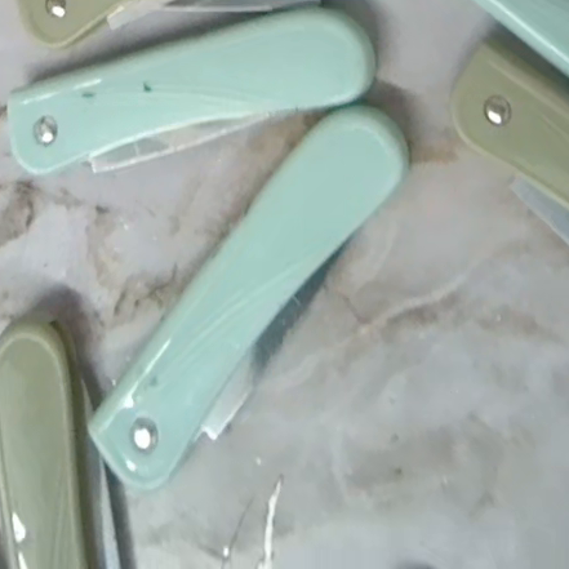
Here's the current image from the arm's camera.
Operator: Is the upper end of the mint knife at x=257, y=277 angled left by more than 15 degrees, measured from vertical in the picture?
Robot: no
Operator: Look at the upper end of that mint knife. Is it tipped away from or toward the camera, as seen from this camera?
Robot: toward the camera
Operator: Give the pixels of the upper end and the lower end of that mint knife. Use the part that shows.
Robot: x=382, y=112 and x=111, y=469
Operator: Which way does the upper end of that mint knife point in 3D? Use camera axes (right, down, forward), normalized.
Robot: (0.64, -0.70, -0.32)
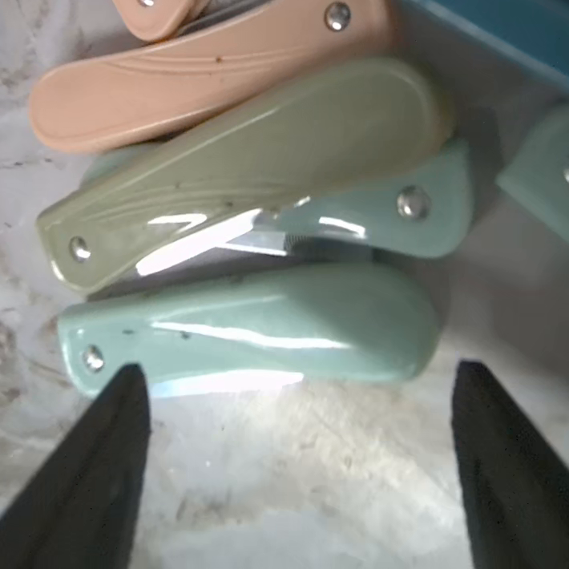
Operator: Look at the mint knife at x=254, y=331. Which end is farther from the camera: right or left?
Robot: the left end
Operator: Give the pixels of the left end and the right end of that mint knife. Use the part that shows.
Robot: x=54, y=346 and x=439, y=317
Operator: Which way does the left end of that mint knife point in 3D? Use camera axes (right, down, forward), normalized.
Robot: (-0.88, 0.08, 0.47)
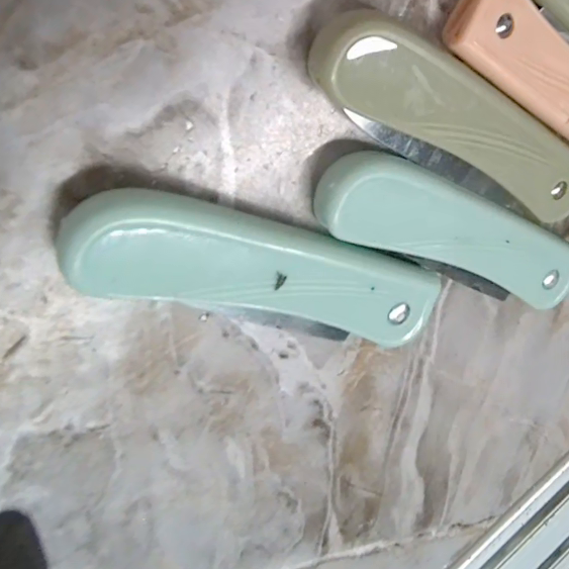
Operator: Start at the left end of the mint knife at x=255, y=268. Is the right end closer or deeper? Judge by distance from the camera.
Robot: deeper
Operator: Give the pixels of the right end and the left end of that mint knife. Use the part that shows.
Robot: x=437, y=310 and x=60, y=223
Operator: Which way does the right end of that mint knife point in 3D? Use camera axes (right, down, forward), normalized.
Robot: (0.83, 0.18, 0.54)
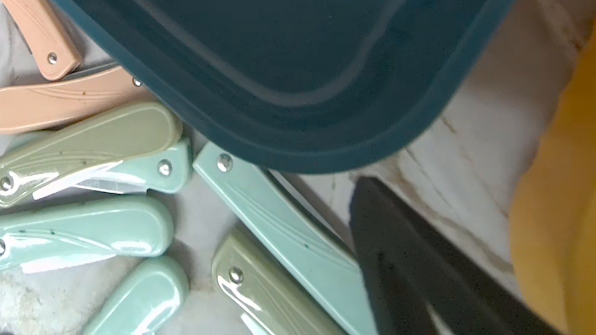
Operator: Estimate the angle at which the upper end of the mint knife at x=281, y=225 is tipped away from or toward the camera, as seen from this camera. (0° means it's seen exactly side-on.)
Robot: toward the camera by 8 degrees
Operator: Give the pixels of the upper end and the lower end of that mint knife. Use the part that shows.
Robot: x=204, y=146 and x=380, y=326
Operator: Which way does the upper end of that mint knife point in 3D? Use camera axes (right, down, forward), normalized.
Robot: (-0.77, -0.64, -0.10)
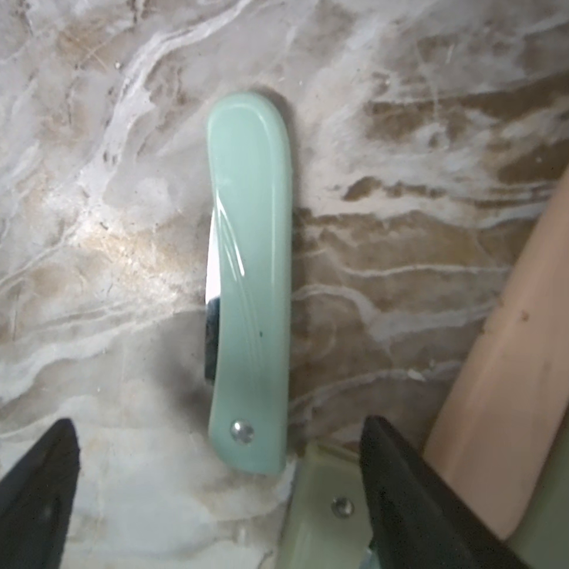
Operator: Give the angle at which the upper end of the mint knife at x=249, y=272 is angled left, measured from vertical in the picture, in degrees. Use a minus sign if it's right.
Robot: 0
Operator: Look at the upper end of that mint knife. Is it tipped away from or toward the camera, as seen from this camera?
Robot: toward the camera
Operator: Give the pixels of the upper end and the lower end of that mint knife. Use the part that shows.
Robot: x=248, y=91 and x=249, y=475
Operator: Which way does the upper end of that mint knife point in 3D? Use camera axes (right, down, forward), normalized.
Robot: (0.02, -0.97, -0.24)
